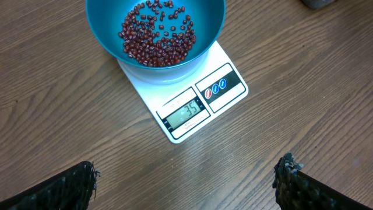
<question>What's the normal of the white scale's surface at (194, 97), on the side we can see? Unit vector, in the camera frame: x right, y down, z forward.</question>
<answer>(0.12, -0.07, -0.99)</answer>
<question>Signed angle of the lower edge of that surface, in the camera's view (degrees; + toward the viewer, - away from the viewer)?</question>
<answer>6</answer>
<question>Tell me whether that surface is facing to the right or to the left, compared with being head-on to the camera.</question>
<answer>Right.</answer>
